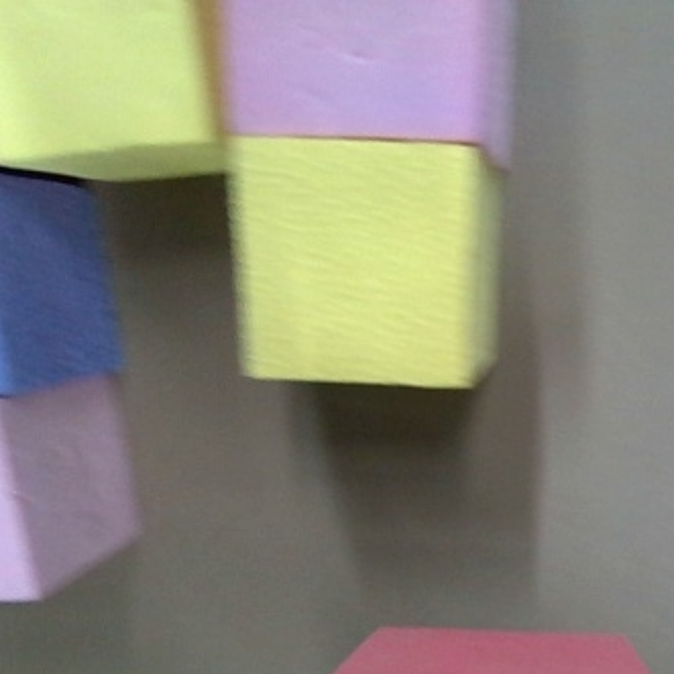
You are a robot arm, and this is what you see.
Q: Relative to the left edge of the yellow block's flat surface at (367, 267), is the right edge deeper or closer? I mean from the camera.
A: Closer
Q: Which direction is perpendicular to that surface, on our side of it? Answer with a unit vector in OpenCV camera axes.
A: [-0.27, 0.07, -0.96]
